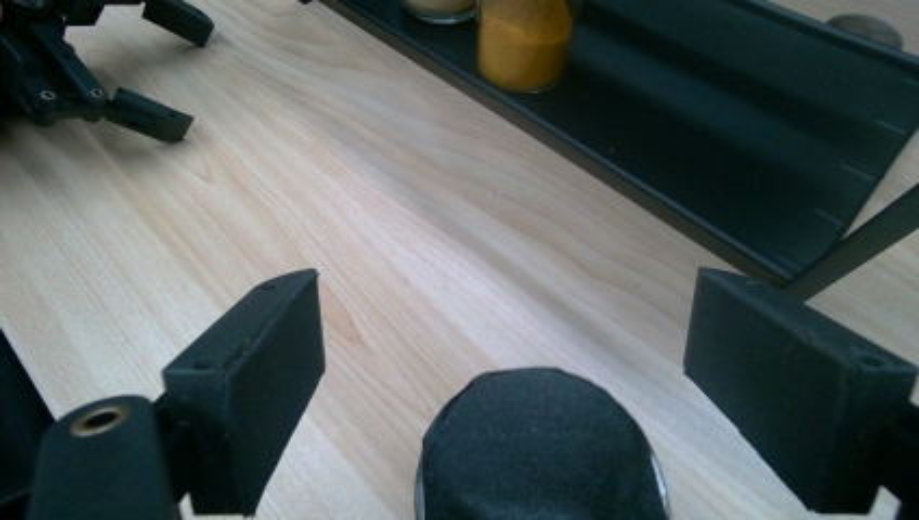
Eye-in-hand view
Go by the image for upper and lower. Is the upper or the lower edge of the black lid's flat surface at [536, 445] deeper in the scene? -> Upper.
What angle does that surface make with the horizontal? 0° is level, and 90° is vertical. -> 4°.
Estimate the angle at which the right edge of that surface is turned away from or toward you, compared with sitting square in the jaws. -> Toward by 5°.
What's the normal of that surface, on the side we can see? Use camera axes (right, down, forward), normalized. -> x=-0.08, y=-0.53, z=-0.84
